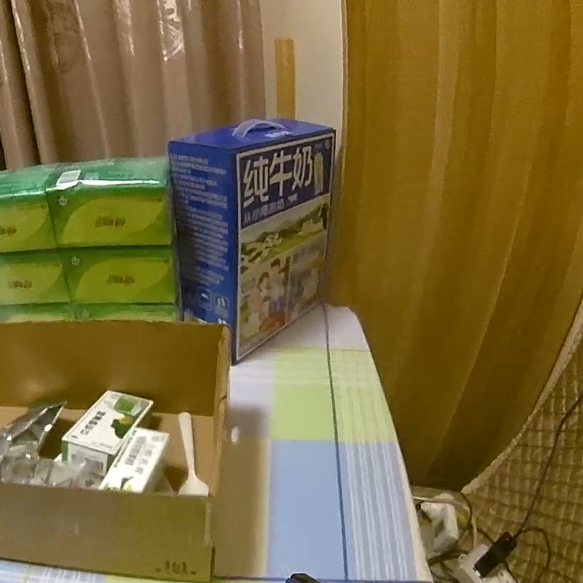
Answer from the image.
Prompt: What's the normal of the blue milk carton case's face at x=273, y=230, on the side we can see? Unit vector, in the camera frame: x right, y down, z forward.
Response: (0.82, 0.34, -0.45)

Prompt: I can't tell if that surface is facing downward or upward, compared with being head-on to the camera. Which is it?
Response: downward

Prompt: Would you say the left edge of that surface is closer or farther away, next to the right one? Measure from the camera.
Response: closer

